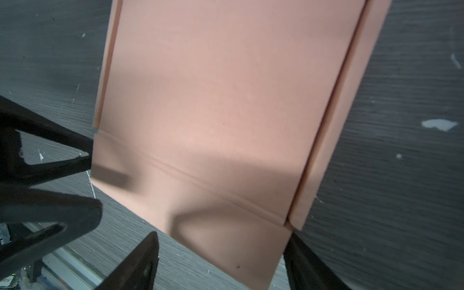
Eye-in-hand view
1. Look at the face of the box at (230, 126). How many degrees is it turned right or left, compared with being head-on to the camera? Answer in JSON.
{"direction": "left", "degrees": 18}
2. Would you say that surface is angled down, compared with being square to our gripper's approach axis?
no
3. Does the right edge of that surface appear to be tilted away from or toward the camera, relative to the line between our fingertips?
toward
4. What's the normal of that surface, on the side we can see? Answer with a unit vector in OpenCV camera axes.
x=-0.31, y=0.04, z=-0.95
